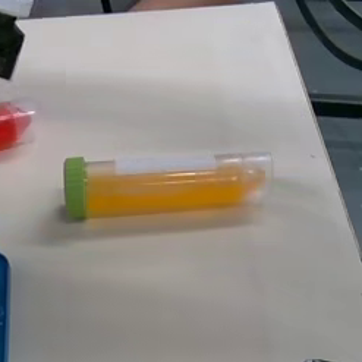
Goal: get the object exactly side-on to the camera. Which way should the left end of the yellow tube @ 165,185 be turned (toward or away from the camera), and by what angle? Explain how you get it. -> Ends: left 64,191; right 271,179
Axis, right to left (right, down, forward): (-0.99, 0.03, -0.16)
Result: turn it away from the camera by 8 deg
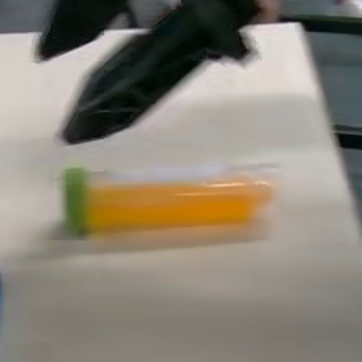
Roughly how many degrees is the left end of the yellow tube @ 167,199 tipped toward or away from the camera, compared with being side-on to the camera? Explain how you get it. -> Ends: left 65,204; right 271,195
Axis, right to left (right, down, forward): (-0.99, 0.04, -0.13)
Result: toward by 6 deg
